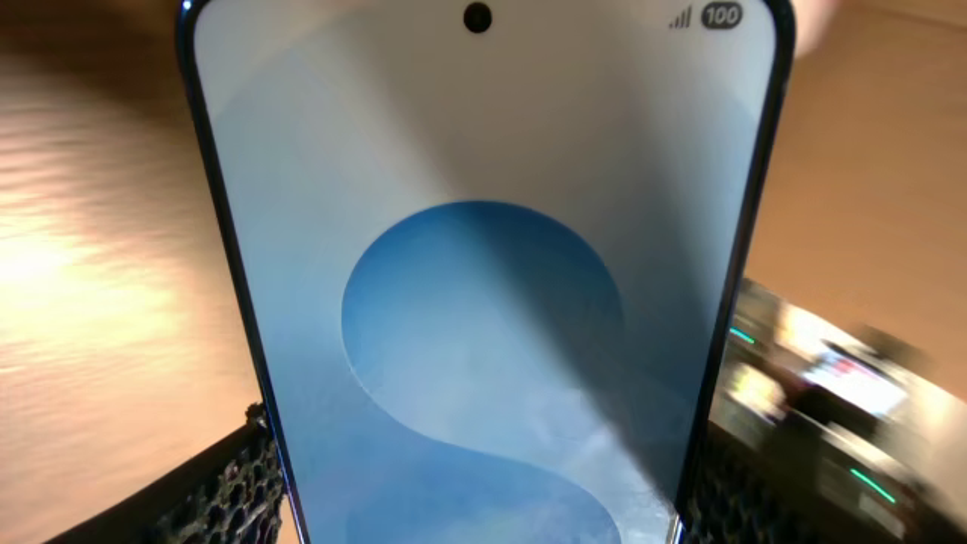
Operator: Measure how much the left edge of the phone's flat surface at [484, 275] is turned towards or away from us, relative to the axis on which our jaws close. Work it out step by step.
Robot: Normal (right, down, forward): [-0.03, 0.39, -0.92]
Line between the fingertips: [1.00, 0.01, -0.01]
Result: Away by 1 deg.
